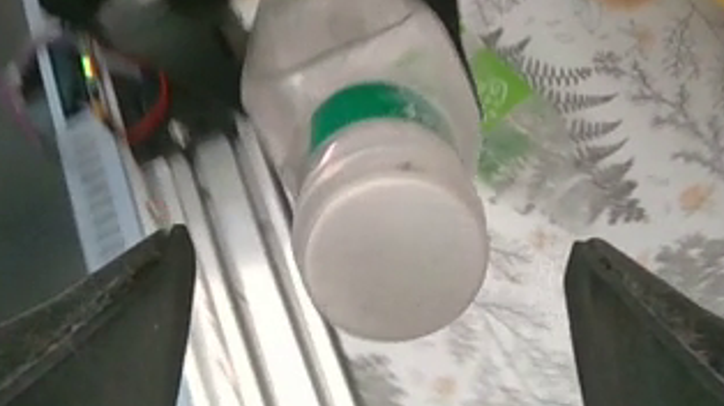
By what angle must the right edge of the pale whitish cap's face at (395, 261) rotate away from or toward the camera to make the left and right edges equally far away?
Turn it 7° toward the camera.
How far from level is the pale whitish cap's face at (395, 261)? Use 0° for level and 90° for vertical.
44°.
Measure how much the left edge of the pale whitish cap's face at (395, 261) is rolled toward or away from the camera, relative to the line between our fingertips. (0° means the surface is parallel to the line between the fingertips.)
6° toward.
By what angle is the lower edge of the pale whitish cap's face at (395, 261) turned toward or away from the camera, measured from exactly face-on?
24° away.
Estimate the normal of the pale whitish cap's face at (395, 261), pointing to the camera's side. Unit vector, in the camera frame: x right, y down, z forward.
[0.07, 0.35, -0.93]
